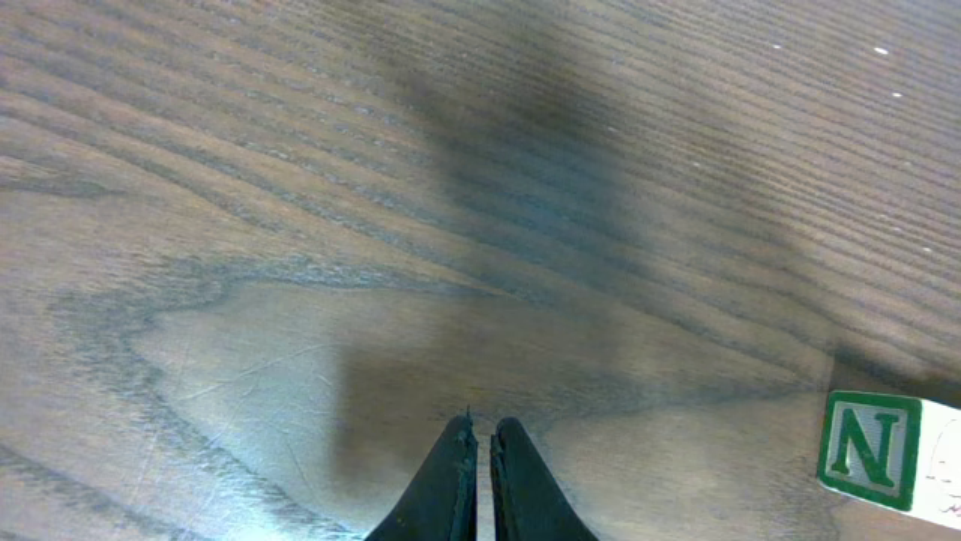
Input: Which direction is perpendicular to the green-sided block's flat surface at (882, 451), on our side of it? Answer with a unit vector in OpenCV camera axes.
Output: [-0.95, -0.28, -0.11]
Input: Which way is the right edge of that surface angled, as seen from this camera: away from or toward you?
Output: toward
